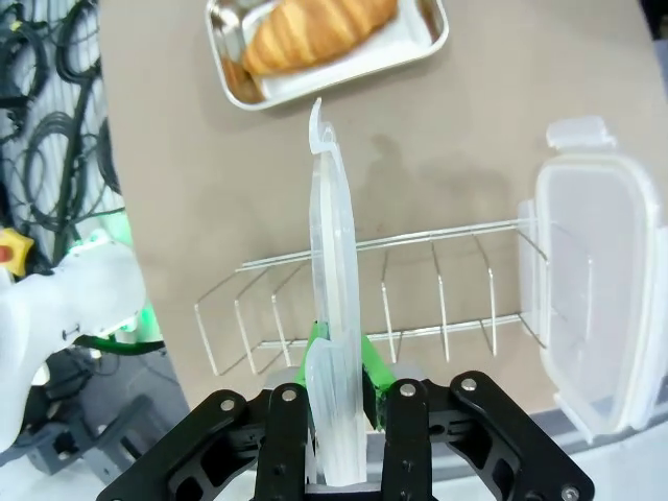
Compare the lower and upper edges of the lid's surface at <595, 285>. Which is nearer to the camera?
Upper.

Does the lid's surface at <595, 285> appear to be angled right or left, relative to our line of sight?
Left.

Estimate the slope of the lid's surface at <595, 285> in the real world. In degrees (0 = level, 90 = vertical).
80°.

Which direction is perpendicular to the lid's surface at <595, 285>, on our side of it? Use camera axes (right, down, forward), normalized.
[-0.98, 0.16, 0.09]

